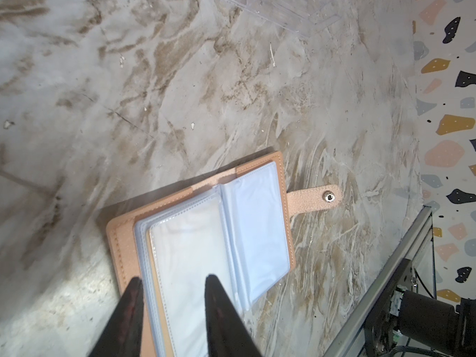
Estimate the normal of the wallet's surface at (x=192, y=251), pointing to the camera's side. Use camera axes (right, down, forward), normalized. (0.77, 0.07, -0.64)
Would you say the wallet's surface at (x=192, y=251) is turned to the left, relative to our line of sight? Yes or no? no
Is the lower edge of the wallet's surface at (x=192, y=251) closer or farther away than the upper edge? farther away
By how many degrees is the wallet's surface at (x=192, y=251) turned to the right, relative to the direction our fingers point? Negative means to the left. 38
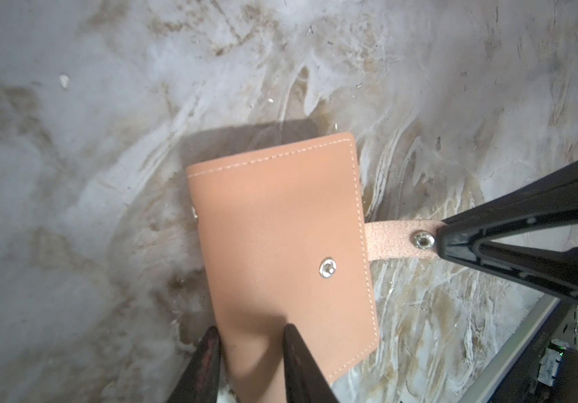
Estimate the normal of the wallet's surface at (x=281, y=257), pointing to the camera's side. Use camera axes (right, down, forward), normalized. (0.55, 0.01, -0.83)
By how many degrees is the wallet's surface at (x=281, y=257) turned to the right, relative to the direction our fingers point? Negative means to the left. 26
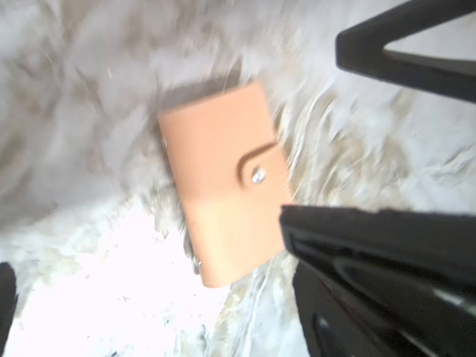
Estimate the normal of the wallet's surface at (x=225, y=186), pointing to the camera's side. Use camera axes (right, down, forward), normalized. (0.54, 0.12, -0.83)
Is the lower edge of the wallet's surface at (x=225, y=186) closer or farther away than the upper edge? farther away
